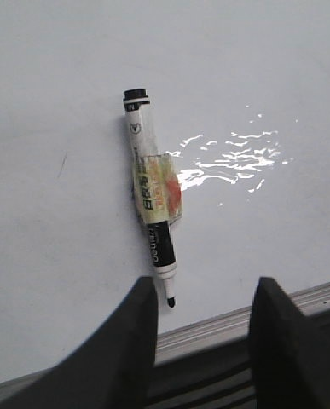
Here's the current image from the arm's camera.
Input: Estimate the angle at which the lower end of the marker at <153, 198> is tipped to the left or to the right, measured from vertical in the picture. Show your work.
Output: Ends: lower <171, 307>; upper <134, 89>
Result: 10° right
